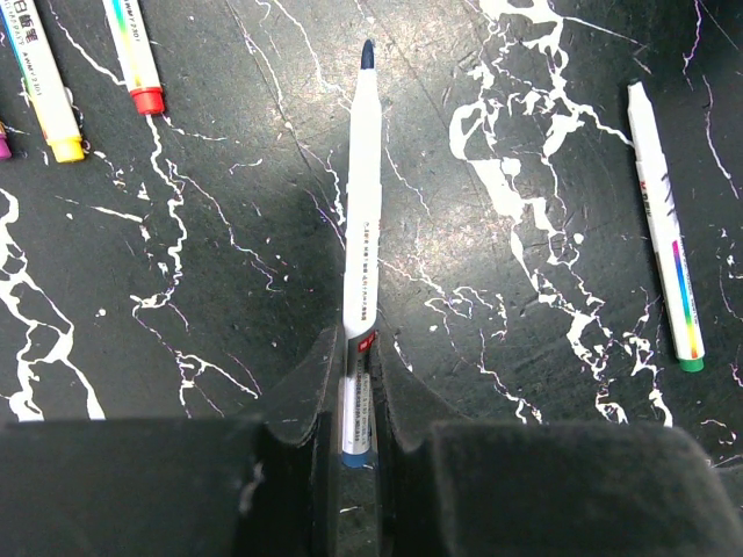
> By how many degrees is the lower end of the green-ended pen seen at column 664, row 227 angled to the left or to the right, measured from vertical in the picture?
12° right
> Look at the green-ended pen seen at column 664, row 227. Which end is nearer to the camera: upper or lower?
Upper
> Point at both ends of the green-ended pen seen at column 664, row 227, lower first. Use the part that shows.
column 694, row 371 and column 633, row 83
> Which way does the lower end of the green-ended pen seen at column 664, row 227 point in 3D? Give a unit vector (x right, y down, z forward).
(0.36, 0.90, 0.25)
